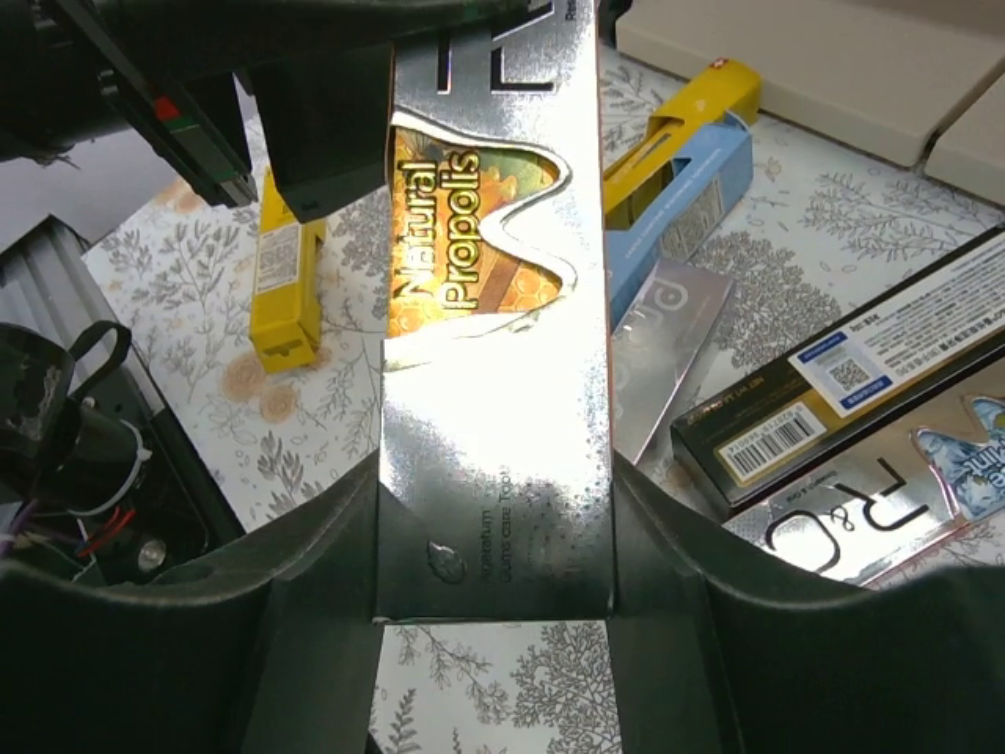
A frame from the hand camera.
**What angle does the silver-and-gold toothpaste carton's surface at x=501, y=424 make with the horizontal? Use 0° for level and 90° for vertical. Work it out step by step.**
Normal (right, down, forward): x=-0.03, y=-0.23, z=-0.97
Up: x=-0.28, y=-0.47, z=-0.84
Result: 21°

